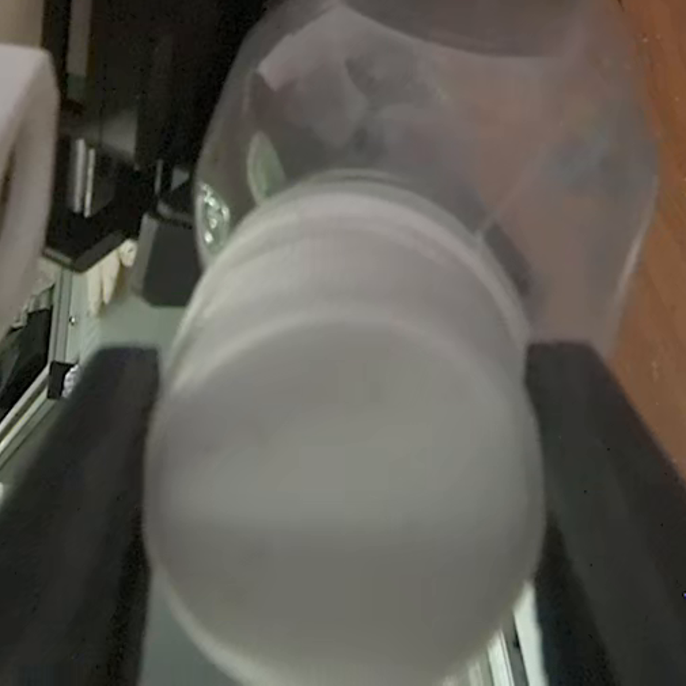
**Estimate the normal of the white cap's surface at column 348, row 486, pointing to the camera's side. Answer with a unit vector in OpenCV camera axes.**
(-0.01, 0.40, -0.91)

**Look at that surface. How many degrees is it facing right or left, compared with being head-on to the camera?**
left by 1 degree

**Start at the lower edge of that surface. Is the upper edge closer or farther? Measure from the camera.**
closer

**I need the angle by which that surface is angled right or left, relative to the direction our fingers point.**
left by 3 degrees

